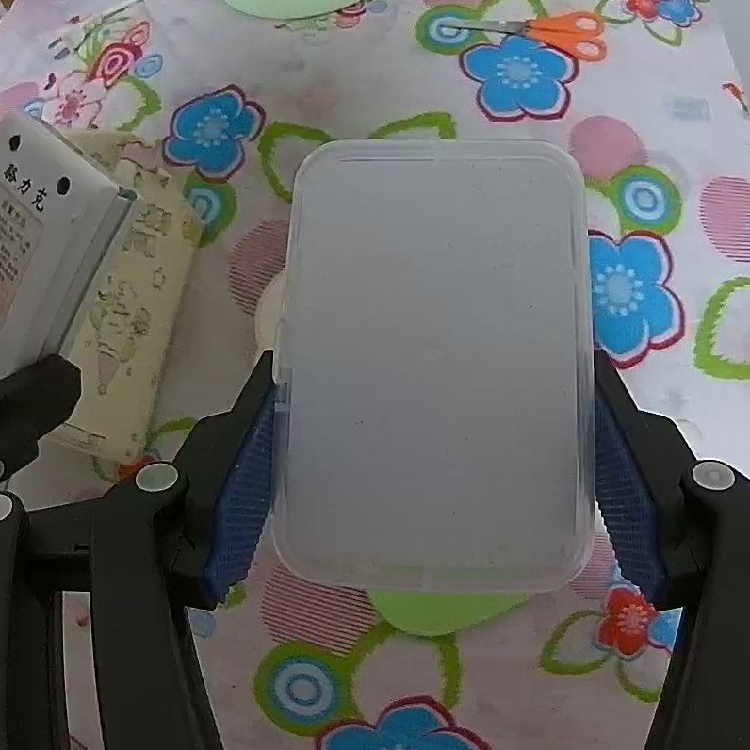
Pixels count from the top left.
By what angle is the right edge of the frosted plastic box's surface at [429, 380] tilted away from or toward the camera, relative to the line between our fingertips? 3 degrees toward the camera
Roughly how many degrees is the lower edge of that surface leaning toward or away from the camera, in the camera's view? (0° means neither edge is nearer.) 1 degree toward the camera
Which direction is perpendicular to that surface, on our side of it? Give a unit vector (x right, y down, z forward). (-0.15, -0.02, -0.99)
